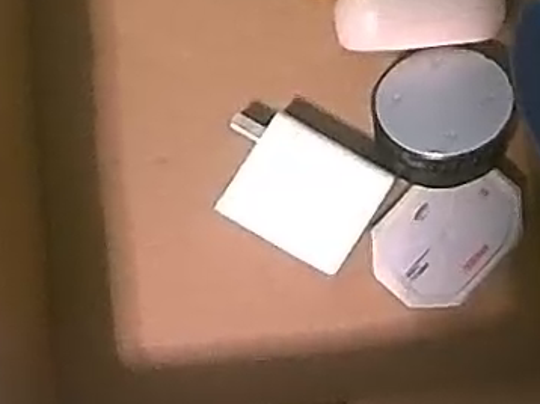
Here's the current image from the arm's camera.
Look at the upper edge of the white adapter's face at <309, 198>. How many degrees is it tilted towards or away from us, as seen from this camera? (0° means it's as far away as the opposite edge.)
Towards us by 1°
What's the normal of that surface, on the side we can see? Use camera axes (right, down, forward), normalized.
(-0.03, 0.03, -1.00)
